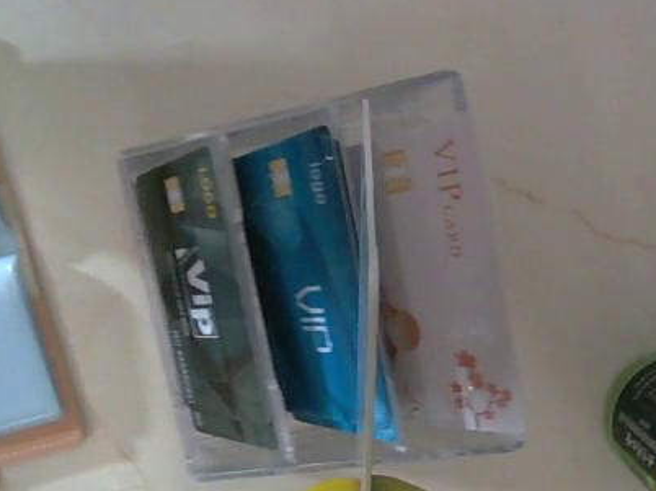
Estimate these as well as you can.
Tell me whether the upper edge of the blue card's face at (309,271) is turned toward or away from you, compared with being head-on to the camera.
toward me
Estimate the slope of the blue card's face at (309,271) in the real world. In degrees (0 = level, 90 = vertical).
41°
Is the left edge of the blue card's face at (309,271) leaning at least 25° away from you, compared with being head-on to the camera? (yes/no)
yes
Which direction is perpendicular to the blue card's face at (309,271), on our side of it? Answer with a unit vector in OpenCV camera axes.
x=-0.71, y=0.16, z=-0.68
